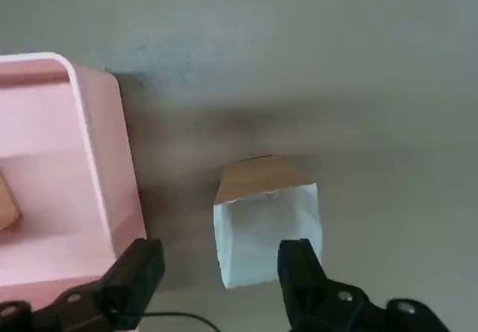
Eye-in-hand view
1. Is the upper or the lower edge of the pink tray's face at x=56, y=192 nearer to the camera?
The upper edge
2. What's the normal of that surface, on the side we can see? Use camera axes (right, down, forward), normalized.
x=0.06, y=0.29, z=-0.96
